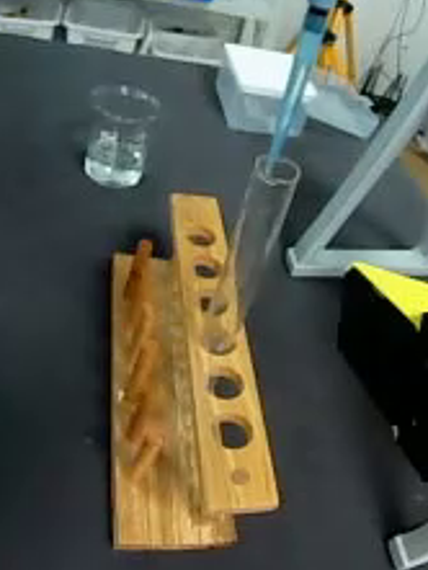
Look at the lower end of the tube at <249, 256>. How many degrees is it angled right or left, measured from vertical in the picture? Left by 19 degrees.
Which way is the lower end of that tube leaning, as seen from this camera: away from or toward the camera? Away.
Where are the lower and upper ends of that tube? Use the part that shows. <215, 353> and <281, 156>
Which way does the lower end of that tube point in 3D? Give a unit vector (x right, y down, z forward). x=-0.18, y=0.65, z=0.74
